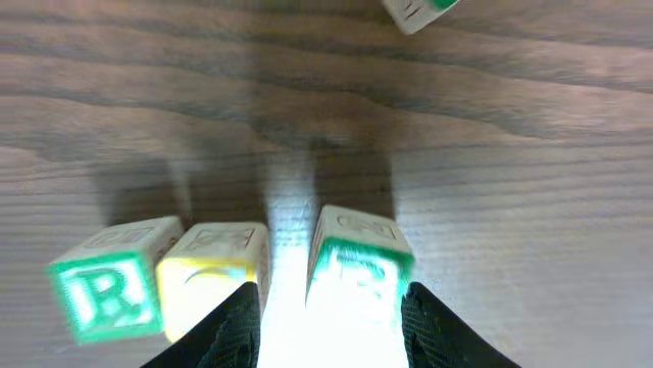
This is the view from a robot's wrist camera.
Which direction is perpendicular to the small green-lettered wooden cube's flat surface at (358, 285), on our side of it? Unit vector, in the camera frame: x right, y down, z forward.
[-0.01, 0.20, -0.98]
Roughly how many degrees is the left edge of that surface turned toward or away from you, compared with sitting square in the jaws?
0°
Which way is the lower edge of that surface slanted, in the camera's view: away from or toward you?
away
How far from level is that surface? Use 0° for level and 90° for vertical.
4°
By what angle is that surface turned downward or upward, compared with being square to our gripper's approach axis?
up by 15°
